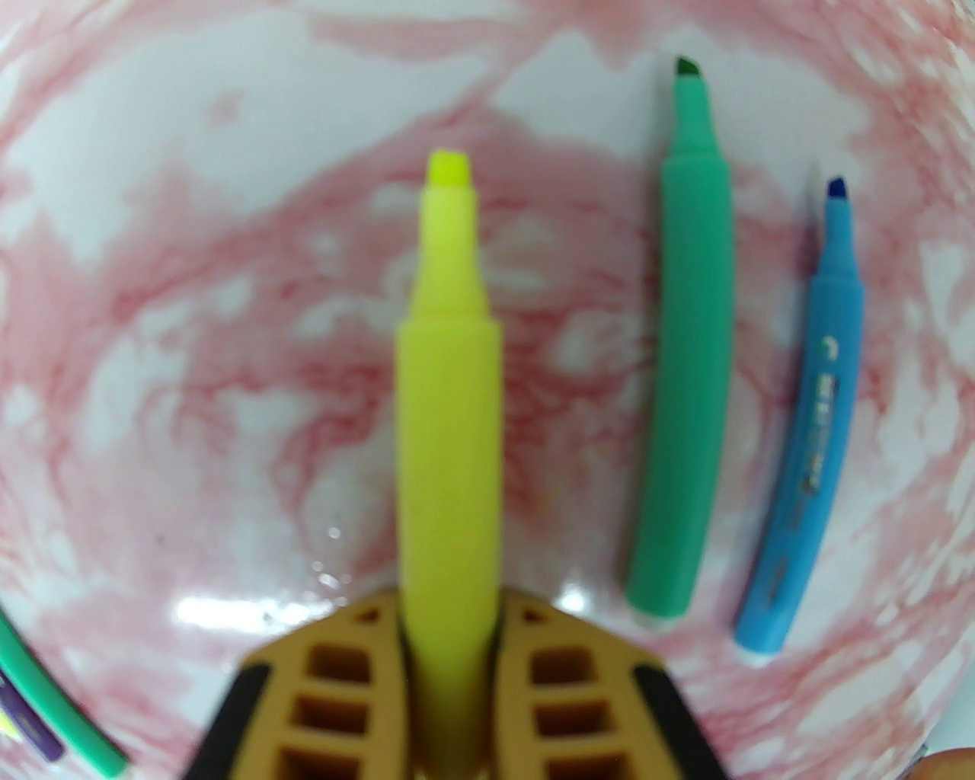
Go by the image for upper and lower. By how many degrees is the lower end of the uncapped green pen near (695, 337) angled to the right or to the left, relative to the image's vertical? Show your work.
Ends: lower (654, 617); upper (680, 57)
Result: left by 3 deg
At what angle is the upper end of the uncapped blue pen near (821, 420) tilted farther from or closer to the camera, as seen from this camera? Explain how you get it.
Ends: upper (834, 176); lower (749, 654)
Axis, lower to upper (right, down, forward): [0.13, -0.99, -0.11]
Result: closer by 5 deg
